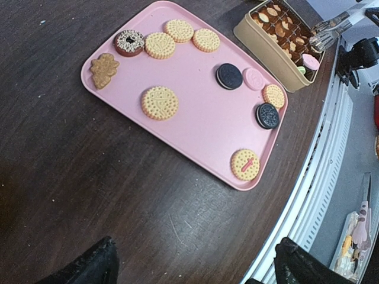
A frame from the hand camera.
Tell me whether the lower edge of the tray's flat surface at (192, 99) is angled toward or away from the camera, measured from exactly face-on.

Toward.

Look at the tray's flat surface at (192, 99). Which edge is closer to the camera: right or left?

Left.

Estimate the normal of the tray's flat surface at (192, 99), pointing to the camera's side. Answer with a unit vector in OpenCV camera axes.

[0.34, -0.17, -0.93]

